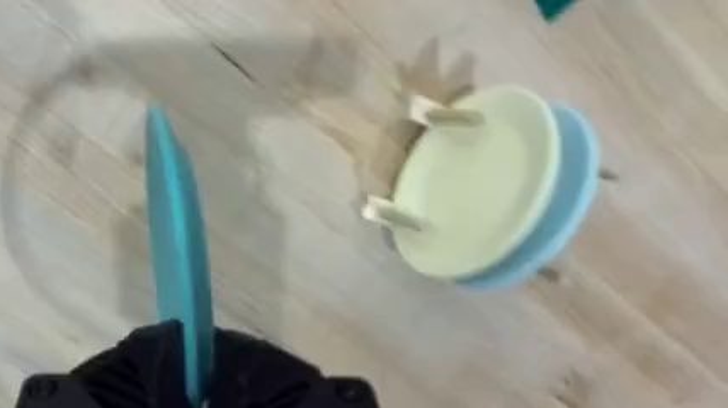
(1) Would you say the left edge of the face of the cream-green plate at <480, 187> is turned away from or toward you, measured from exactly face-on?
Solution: Away from me
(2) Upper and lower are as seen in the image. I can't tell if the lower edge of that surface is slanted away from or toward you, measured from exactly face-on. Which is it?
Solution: Toward me
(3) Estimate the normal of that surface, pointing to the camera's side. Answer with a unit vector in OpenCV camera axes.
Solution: (-0.78, -0.32, -0.54)
